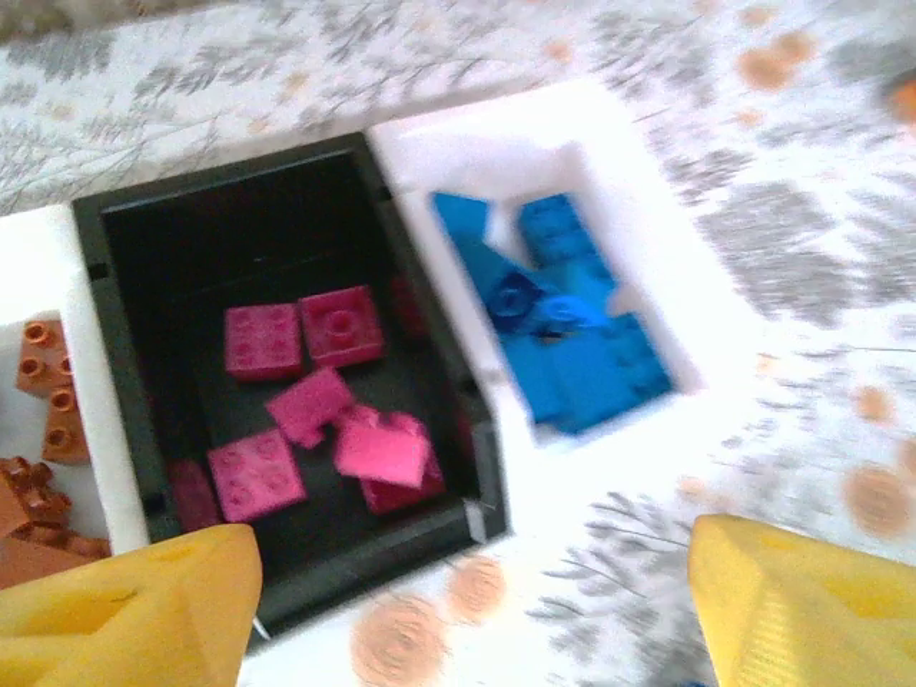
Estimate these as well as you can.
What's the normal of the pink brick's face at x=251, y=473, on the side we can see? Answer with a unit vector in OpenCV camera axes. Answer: (0.23, -0.31, -0.92)
